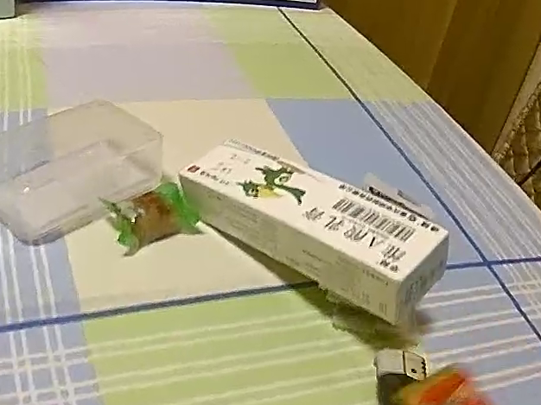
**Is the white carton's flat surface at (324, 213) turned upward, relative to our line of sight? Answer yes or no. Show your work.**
Normal (right, down, forward): (-0.08, -0.79, -0.60)
Result: Yes.

